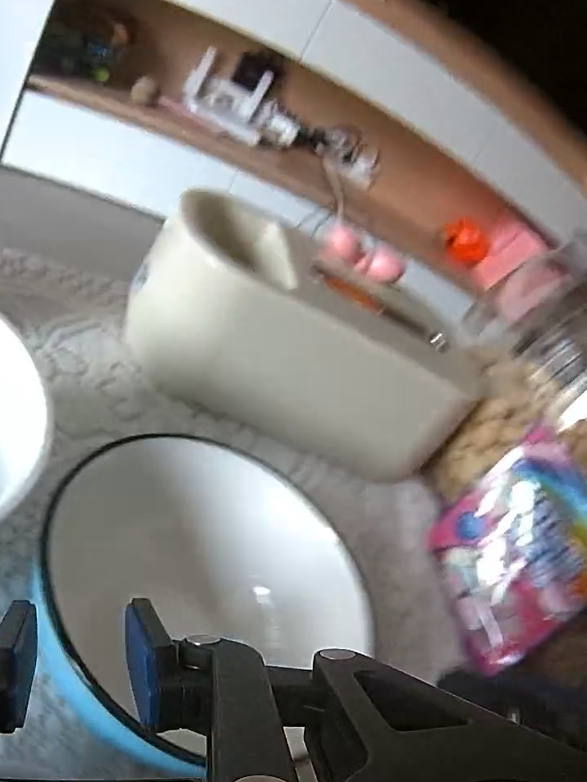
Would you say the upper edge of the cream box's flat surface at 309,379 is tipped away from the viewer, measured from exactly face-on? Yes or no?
No.

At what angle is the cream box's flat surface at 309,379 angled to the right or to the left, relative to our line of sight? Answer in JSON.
{"direction": "right", "degrees": 7}

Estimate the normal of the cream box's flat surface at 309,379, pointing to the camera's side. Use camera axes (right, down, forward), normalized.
[0.08, 0.65, -0.76]

